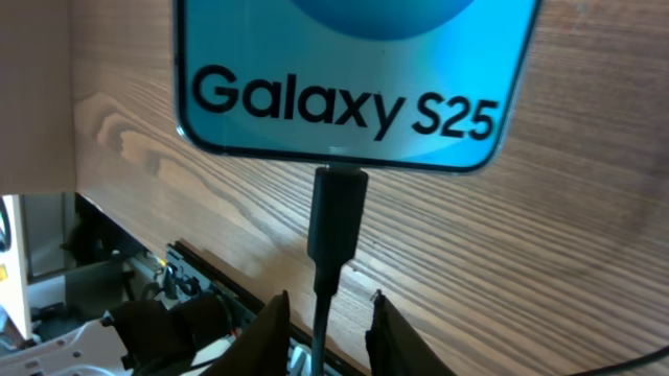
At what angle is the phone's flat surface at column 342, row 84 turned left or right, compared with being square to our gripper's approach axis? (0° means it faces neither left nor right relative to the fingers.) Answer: 7° right
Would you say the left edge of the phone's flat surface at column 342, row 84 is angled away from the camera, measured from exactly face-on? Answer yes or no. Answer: No
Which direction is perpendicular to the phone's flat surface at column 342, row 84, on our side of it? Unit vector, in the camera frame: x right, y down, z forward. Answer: [0.12, 0.34, -0.93]
